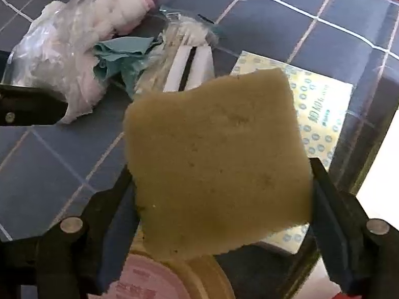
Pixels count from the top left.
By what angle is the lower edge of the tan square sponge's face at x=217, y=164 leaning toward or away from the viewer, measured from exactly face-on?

toward by 3°

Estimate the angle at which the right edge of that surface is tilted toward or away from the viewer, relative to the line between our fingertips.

0°

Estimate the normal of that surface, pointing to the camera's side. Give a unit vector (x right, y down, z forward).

x=-0.08, y=-0.10, z=-0.99

